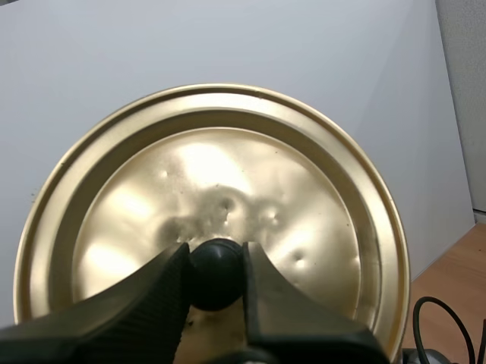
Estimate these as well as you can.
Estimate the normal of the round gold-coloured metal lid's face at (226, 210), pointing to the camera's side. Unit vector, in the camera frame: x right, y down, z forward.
[0.01, -0.15, -0.99]
